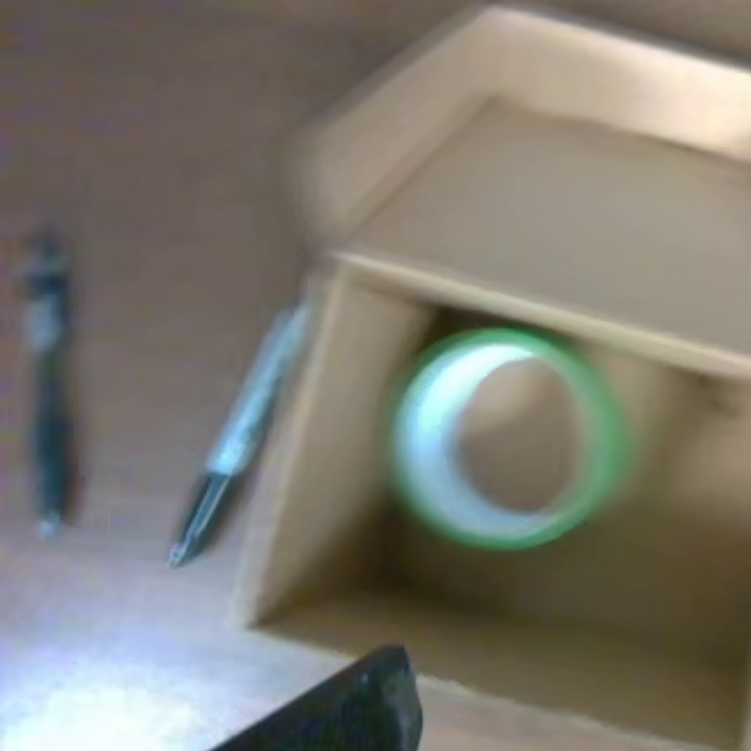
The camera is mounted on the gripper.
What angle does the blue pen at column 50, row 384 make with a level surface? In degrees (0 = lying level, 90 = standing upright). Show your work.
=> Ends: upper column 44, row 230; lower column 55, row 535
Axis, lower to upper (right, down, forward): [-0.01, -1.00, 0.03]
Up: [-0.44, -0.03, -0.90]
Result: 1°
